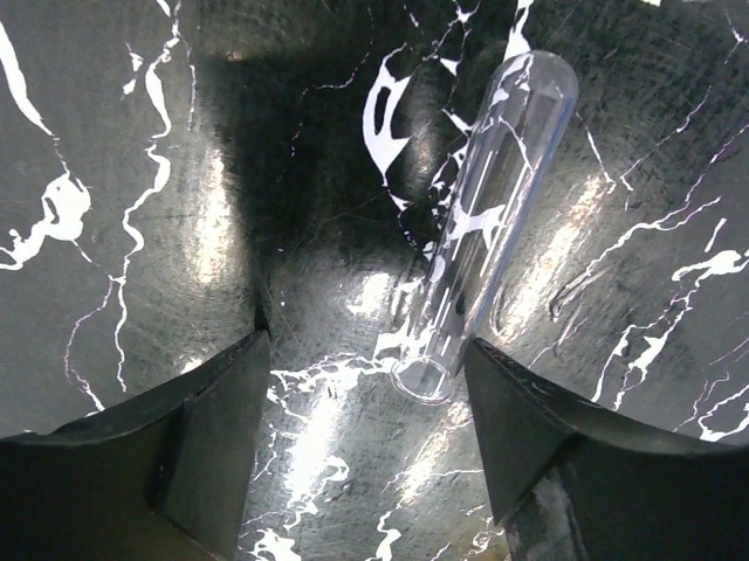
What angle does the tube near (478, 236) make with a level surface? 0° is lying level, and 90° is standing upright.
0 deg.
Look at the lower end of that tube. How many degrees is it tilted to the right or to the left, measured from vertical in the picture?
22 deg to the left.
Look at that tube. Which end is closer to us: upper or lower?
The upper end.
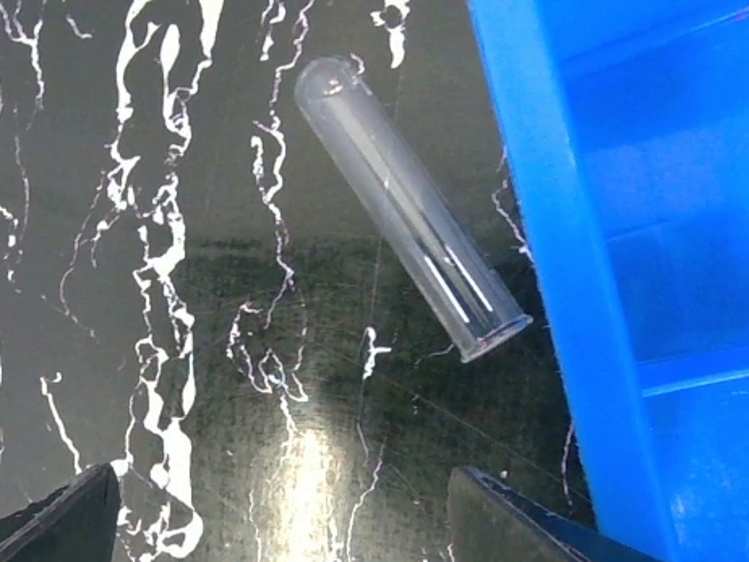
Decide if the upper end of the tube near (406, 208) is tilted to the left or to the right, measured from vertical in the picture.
To the left.
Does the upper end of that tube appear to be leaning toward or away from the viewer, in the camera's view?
Away from the viewer.
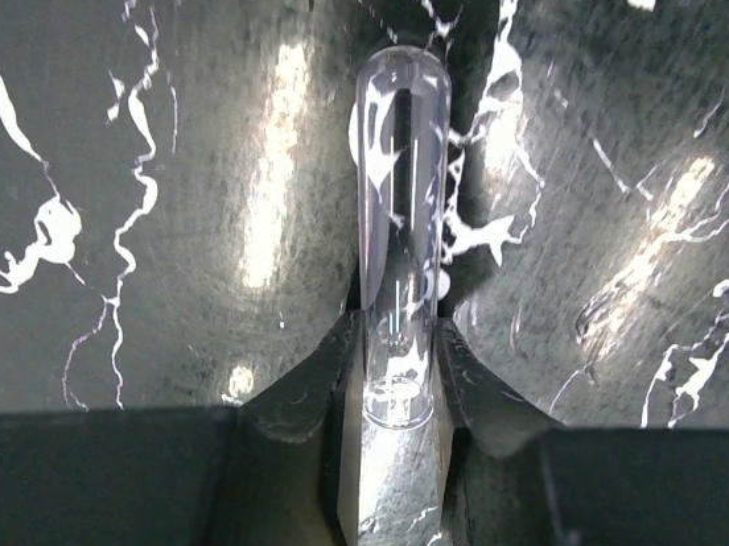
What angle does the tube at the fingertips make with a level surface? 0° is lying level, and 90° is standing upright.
1 deg.
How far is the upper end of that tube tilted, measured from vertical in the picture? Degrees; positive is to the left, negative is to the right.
-2
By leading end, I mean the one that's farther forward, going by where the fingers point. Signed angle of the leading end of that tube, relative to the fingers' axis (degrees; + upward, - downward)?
72
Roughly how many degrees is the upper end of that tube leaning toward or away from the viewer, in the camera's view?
34 deg toward the viewer.
